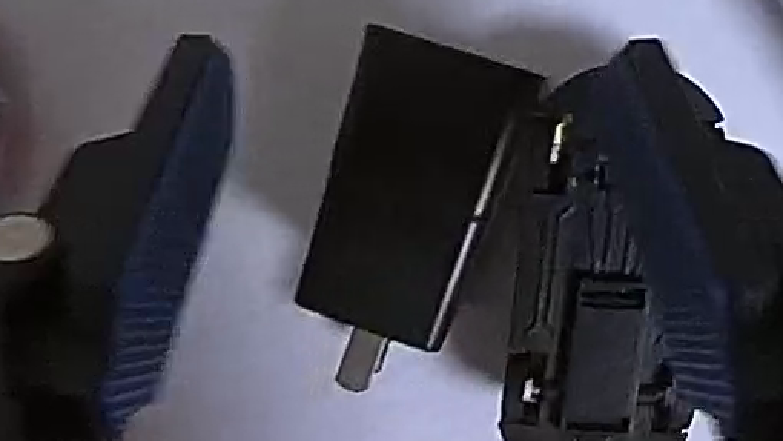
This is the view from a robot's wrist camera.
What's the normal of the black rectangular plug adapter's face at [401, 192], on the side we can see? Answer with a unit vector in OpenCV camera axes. (-0.21, 0.16, -0.96)
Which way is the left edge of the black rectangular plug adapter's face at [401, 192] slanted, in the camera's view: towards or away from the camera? Away.
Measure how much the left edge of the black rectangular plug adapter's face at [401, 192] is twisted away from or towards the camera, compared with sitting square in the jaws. 11 degrees away.
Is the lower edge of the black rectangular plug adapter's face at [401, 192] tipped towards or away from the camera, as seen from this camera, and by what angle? 8 degrees away.
